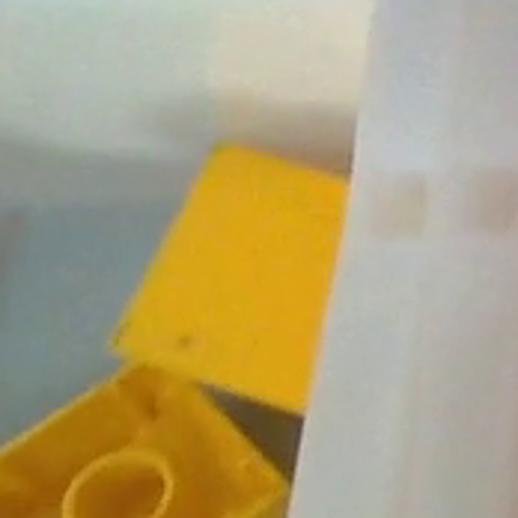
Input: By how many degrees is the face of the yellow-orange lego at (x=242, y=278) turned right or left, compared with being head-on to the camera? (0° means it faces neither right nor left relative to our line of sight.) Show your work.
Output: Normal (right, down, forward): [-0.52, -0.25, -0.81]
Result: 33° left
